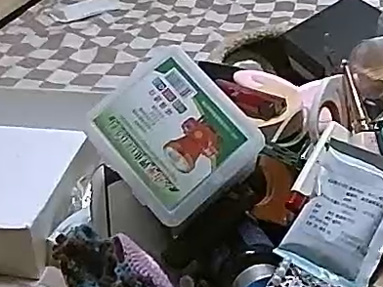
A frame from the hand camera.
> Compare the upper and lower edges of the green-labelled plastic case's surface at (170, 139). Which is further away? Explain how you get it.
Normal (right, down, forward): (-0.05, -0.34, -0.94)
Result: the upper edge
